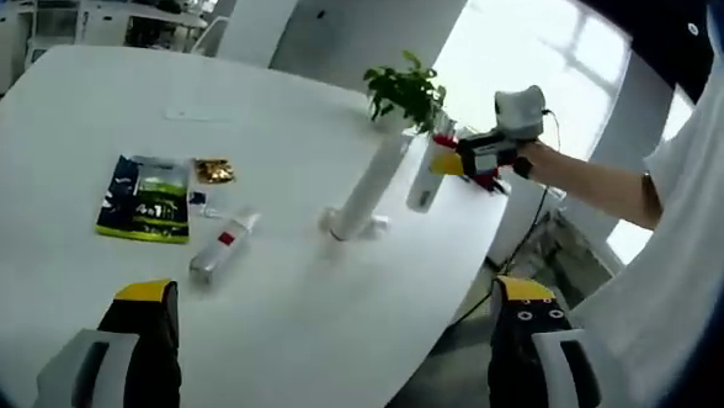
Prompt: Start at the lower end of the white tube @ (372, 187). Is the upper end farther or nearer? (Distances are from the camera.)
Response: nearer

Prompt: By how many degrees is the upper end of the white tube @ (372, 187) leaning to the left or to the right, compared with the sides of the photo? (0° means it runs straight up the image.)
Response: right by 31°

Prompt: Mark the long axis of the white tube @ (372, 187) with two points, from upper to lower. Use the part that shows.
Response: (403, 132) and (339, 240)

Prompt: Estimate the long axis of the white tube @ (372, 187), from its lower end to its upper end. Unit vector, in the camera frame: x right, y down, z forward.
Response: (0.46, -0.77, -0.43)

